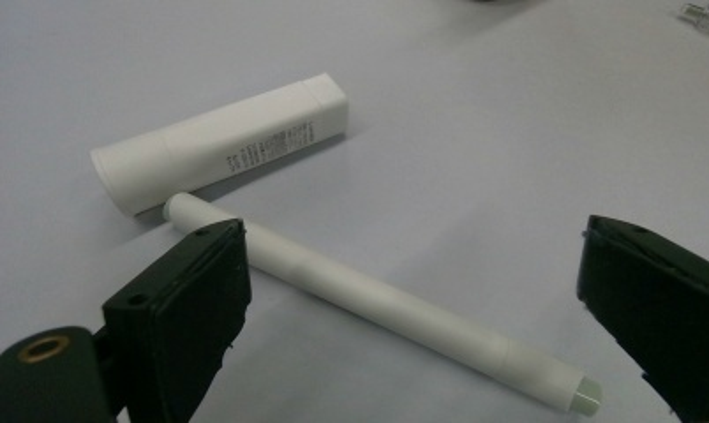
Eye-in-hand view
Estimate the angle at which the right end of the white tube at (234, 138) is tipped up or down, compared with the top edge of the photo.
21 degrees up
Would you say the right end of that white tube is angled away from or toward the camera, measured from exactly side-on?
Away
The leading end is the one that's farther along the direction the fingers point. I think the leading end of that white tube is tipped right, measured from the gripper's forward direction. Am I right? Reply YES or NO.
YES
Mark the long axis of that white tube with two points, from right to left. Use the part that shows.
(345, 95) and (106, 188)
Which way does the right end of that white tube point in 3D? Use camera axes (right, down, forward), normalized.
(0.83, -0.44, 0.34)
